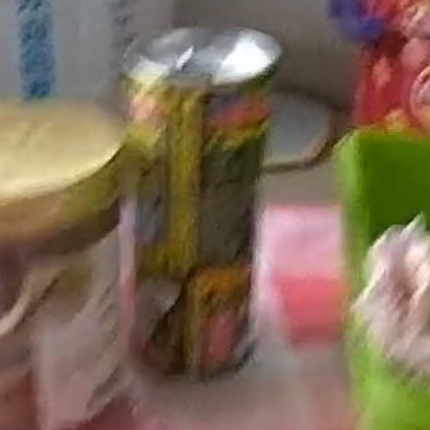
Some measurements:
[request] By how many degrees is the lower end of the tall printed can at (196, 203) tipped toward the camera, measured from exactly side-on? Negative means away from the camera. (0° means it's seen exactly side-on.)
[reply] -27
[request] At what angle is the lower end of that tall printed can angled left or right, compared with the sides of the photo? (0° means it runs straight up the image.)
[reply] Left by 2 degrees
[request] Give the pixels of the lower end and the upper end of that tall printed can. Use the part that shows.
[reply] (190, 379) and (204, 27)
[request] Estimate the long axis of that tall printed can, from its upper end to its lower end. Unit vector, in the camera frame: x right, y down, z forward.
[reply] (-0.04, 0.89, 0.45)
